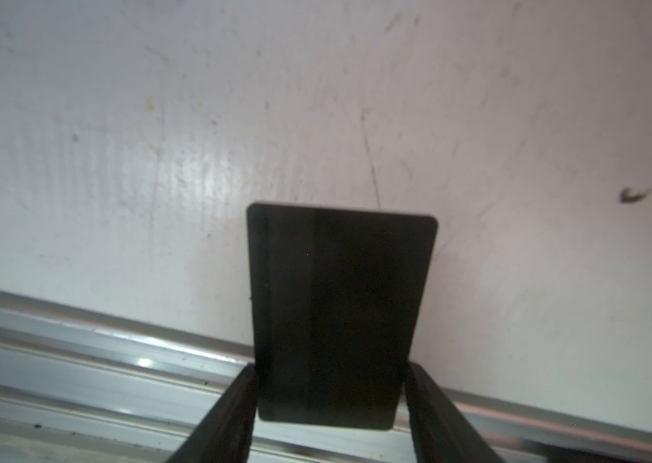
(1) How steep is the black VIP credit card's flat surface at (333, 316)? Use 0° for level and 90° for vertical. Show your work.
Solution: Normal (right, down, forward): (-0.04, 0.36, -0.93)
Up: (-0.04, 0.39, -0.92)
Result: 2°
